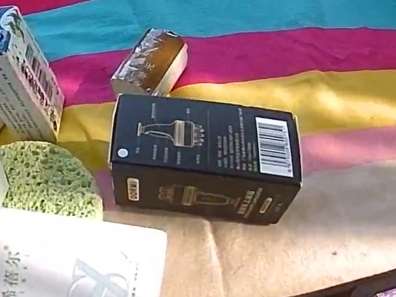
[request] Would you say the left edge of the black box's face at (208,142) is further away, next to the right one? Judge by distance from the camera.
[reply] No.
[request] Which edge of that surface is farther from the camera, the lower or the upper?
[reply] Upper.
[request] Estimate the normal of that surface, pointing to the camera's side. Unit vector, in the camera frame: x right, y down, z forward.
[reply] (0.11, -0.56, -0.82)
